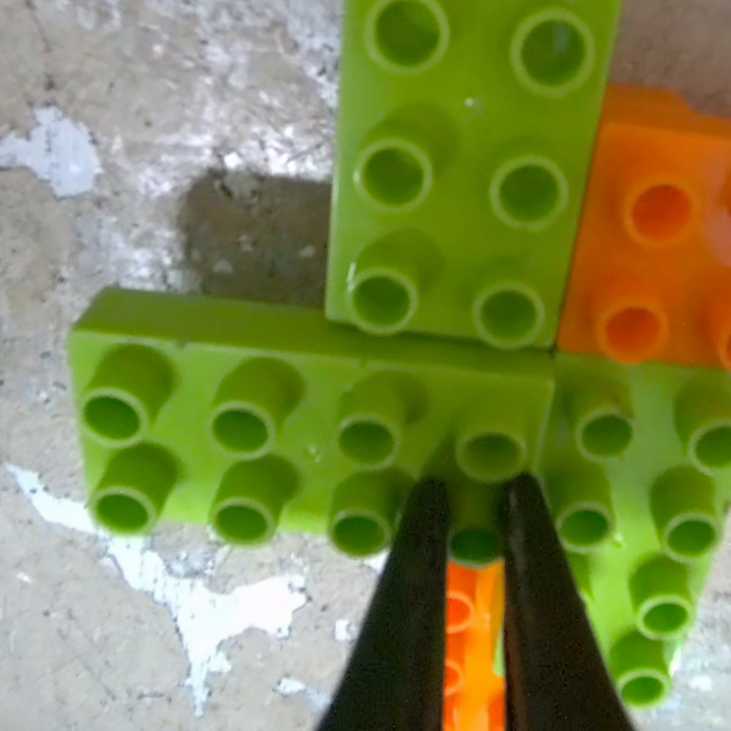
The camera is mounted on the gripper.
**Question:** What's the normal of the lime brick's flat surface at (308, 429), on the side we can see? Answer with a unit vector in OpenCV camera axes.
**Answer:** [-0.12, 0.57, -0.81]

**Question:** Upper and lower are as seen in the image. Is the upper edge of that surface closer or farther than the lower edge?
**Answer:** Closer

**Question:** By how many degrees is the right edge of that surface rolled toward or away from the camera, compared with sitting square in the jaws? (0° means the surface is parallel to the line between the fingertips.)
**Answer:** 1° away from the camera

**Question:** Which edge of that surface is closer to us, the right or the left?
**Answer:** The right edge

